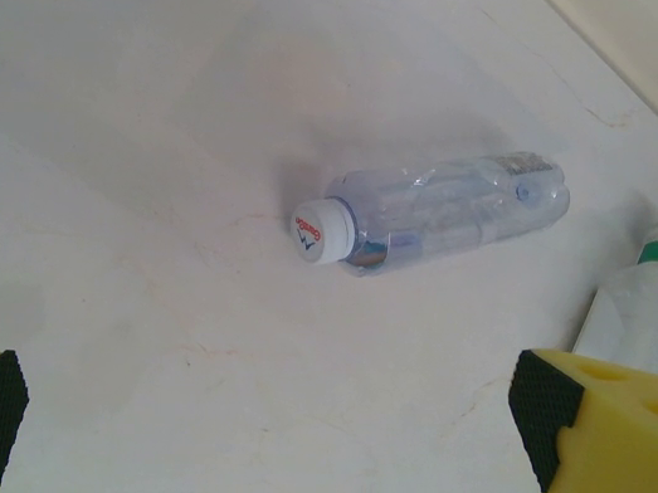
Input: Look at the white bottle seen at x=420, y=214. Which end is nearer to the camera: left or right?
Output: the left end
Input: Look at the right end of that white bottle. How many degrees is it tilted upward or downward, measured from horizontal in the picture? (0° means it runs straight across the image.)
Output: 13° upward
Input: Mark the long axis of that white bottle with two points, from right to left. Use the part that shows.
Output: x=565, y=181 and x=294, y=242
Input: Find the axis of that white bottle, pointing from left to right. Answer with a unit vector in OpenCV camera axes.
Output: (0.84, -0.20, 0.51)
